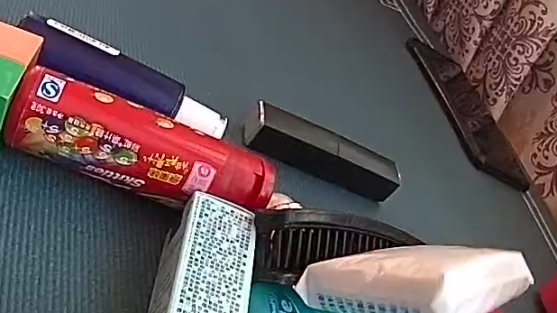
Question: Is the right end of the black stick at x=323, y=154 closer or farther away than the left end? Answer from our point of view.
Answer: farther away

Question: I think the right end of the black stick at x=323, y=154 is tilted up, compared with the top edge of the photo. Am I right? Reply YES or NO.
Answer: NO

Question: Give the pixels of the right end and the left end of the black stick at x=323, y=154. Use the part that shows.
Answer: x=397, y=190 and x=247, y=119

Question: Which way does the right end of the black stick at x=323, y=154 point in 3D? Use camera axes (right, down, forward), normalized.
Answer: (0.84, 0.37, 0.39)

